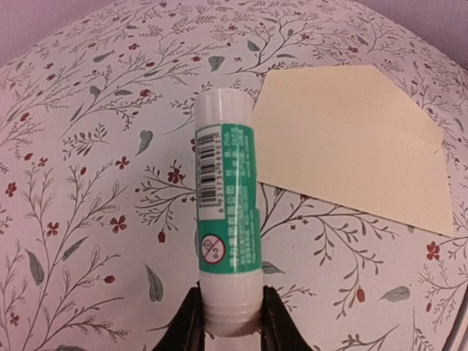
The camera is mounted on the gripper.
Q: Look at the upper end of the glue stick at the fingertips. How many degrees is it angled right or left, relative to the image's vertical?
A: Left by 4 degrees.
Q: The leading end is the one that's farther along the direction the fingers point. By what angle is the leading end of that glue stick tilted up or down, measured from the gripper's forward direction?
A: Up by 54 degrees.
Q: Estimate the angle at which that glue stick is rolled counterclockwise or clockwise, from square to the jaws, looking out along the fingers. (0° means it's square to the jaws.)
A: Counterclockwise by 4 degrees.
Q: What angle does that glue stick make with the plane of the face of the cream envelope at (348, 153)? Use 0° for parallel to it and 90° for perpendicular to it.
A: 21 degrees.
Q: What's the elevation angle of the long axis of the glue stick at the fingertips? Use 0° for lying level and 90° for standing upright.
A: 20 degrees.
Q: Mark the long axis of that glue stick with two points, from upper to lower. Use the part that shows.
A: (220, 88) and (235, 336)
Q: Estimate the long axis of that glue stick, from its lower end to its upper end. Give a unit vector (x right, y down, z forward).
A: [-0.06, -0.98, 0.16]
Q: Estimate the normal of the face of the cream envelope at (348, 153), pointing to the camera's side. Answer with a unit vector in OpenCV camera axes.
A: [0.03, -0.50, -0.86]
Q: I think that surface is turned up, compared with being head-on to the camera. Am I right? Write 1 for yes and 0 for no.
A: 1
